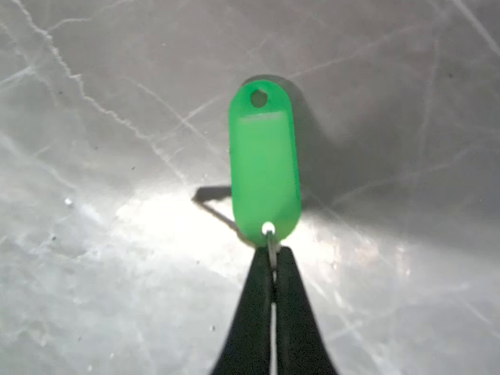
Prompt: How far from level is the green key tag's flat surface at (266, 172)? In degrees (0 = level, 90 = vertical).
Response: 11°

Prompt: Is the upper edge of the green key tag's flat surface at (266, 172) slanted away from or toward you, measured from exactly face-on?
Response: toward me

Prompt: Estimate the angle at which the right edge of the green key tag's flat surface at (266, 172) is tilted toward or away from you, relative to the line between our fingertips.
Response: toward me by 1°

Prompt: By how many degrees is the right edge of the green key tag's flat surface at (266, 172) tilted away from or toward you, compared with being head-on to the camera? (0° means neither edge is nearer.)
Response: toward me by 1°

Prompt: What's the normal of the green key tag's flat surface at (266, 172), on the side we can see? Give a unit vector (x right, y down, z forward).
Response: (-0.07, 0.31, -0.95)

